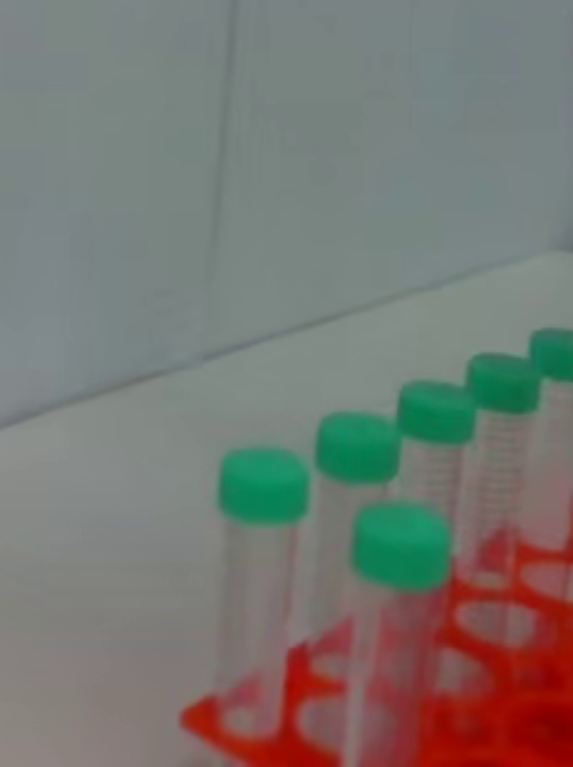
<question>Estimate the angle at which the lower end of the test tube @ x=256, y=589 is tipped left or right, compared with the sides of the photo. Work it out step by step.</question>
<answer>Ends: lower x=248, y=736; upper x=263, y=449
Result: 3 degrees left.</answer>
